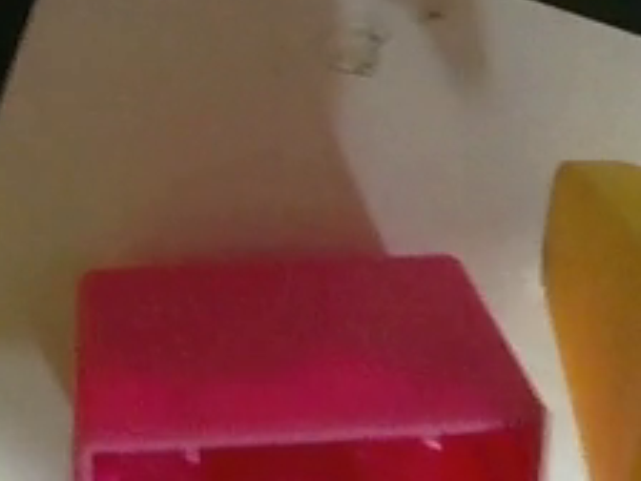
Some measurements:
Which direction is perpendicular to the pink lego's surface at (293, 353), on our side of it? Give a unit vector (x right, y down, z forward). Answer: x=0.01, y=-0.86, z=-0.51
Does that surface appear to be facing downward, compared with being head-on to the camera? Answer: Nope.
